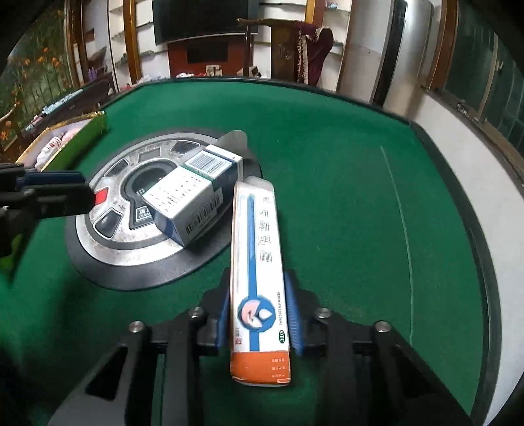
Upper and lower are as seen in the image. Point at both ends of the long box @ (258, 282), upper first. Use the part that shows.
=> (255, 176) and (260, 387)
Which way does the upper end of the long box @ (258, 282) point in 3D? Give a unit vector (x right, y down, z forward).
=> x=-0.03, y=-0.72, z=0.70
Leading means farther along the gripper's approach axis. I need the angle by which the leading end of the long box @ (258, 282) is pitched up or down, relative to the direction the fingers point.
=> Up by 34°
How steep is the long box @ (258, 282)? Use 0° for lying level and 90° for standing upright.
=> 5°
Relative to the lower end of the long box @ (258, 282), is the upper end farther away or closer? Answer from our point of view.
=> Farther away
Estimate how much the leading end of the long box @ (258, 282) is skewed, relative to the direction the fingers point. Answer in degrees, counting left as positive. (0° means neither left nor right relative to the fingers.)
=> 2
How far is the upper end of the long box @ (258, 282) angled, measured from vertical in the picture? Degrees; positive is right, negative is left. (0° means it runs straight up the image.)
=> -1
